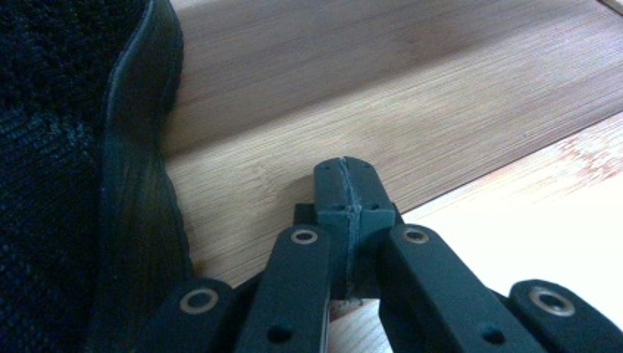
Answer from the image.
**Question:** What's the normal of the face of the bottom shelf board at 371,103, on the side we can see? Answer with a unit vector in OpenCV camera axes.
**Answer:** x=-0.03, y=-0.48, z=-0.88

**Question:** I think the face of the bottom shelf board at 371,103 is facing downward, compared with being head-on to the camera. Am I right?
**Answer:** No

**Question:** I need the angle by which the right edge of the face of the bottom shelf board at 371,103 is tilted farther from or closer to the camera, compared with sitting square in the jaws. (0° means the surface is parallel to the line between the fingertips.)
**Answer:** 2 deg closer

